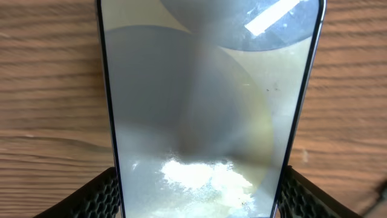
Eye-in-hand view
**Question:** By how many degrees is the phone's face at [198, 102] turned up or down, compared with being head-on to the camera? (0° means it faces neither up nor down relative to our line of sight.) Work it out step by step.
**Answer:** Normal (right, down, forward): (-0.02, 0.35, -0.94)
Result: 19 degrees down

